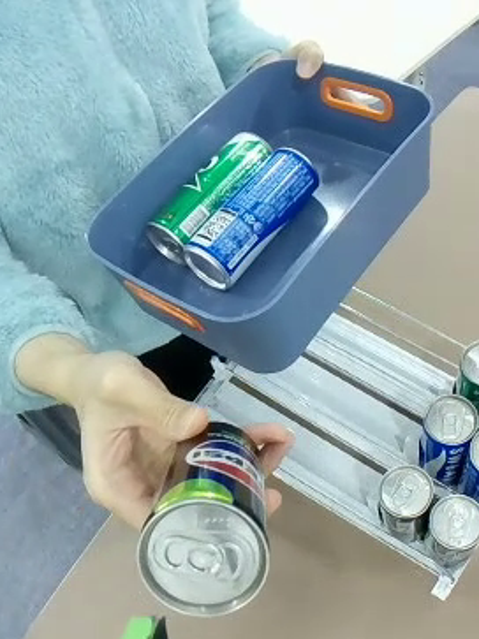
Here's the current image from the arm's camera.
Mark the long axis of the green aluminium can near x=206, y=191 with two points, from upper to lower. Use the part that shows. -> x=261, y=138 and x=154, y=246
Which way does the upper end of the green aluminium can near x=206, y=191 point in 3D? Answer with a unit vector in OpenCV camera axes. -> x=0.62, y=-0.74, z=0.27
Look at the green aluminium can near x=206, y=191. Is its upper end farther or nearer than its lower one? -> farther
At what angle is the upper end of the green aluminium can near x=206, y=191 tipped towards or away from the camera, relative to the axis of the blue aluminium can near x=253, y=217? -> 2 degrees towards
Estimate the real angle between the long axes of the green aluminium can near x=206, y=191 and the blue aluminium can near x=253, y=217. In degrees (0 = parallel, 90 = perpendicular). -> 2 degrees
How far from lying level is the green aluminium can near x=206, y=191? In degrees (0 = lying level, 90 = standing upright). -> 2 degrees
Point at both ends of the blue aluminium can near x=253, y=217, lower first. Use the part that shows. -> x=199, y=277 and x=307, y=159
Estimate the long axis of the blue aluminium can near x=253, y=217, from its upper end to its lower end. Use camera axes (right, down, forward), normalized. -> x=-0.60, y=0.74, z=-0.31
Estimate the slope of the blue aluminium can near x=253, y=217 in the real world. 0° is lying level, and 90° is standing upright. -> 0 degrees
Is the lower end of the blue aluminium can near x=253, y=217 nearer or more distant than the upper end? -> nearer
